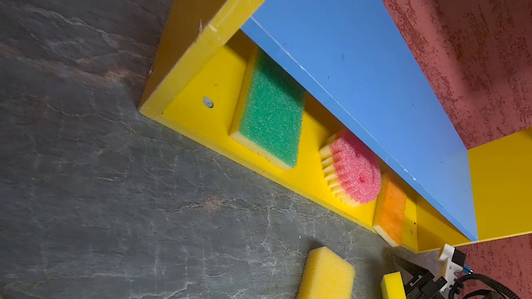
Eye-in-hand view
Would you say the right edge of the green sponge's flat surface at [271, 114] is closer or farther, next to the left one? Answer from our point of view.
farther
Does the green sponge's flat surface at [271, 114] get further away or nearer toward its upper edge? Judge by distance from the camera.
further away
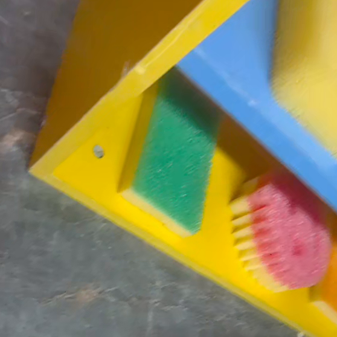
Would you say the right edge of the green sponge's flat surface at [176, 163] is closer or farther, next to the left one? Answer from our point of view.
farther
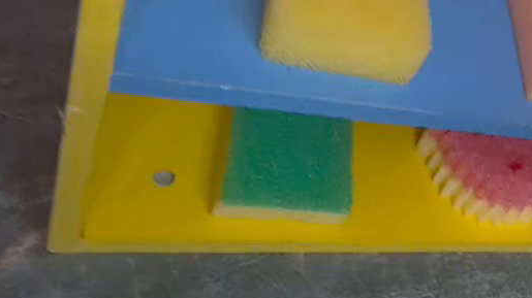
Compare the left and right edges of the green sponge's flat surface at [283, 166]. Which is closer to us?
left
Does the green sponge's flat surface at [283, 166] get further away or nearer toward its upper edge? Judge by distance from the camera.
further away
